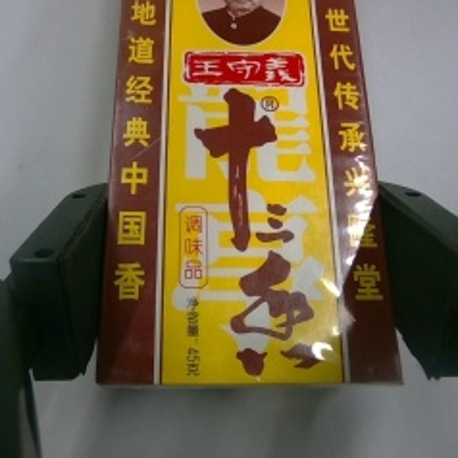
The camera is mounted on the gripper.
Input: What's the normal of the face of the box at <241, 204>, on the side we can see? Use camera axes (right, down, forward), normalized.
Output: (0.11, -0.30, -0.95)
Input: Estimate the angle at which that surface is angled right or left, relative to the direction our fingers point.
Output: 5° right
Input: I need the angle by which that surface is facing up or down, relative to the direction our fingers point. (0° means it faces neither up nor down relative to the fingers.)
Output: 35° up
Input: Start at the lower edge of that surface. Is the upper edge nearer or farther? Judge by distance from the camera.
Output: farther
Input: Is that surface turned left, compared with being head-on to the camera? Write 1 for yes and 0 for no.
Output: 0
